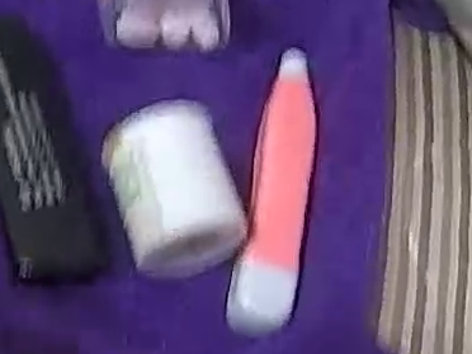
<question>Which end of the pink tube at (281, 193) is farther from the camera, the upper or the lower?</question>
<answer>upper</answer>
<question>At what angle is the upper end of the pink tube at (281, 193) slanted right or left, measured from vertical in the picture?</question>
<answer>8° right</answer>
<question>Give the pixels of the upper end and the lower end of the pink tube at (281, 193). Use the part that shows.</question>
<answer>(295, 50) and (256, 336)</answer>
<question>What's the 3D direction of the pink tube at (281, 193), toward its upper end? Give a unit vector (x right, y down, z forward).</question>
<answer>x=0.14, y=-0.78, z=0.60</answer>
